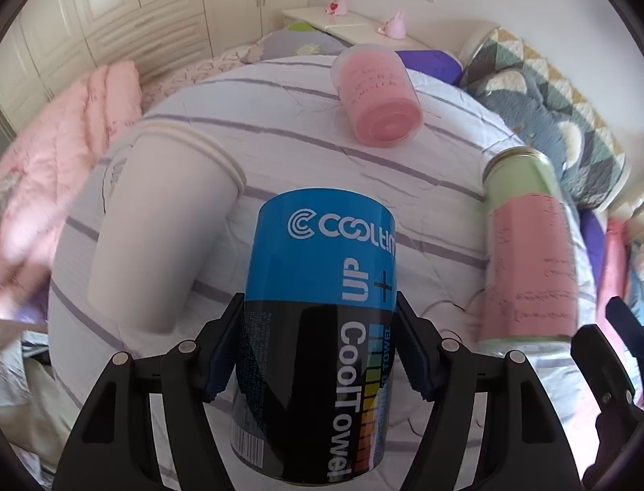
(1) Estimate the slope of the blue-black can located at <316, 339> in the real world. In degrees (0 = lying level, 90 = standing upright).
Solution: 4 deg
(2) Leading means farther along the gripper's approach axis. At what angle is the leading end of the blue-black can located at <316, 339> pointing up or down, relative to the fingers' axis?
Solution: 54 deg up
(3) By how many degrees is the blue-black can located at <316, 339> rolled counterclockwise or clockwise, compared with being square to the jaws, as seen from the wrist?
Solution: 4 deg clockwise
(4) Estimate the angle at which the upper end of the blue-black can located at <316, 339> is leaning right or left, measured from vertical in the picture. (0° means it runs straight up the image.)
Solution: 4 deg right
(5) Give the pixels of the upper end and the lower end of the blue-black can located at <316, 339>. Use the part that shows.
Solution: <325, 188> and <305, 485>
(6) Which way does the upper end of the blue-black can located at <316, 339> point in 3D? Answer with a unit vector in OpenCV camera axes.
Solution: [0.06, -0.95, 0.31]
